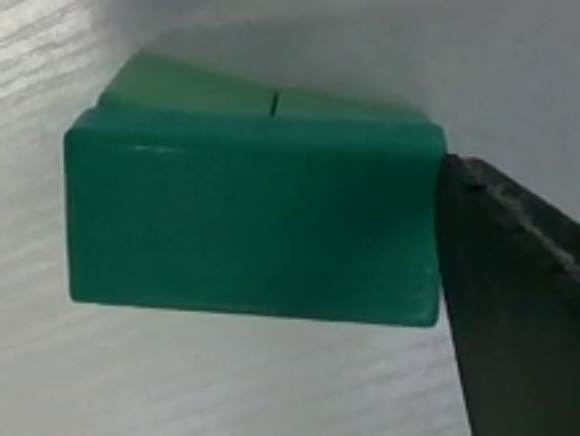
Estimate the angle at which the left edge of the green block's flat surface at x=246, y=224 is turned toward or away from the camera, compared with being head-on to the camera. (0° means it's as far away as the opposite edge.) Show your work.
Normal (right, down, forward): x=-0.05, y=0.38, z=-0.92
Result: 5° away.
